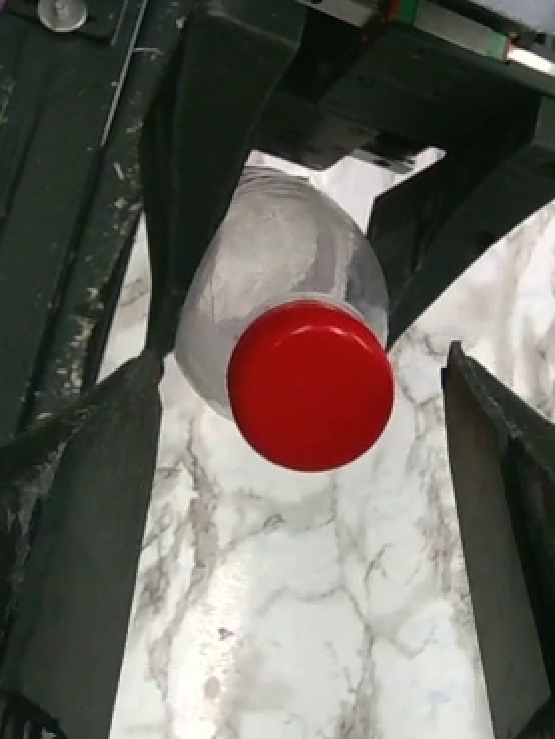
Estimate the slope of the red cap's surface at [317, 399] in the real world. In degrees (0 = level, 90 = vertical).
26°.
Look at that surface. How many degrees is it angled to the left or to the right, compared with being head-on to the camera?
Right by 5°.
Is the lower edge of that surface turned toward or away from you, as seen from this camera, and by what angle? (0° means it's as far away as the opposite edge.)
Away by 23°.
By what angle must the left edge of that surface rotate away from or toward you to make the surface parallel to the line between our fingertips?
Turn it away from me by 6°.
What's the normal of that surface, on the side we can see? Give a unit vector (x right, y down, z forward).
(0.04, 0.35, -0.94)
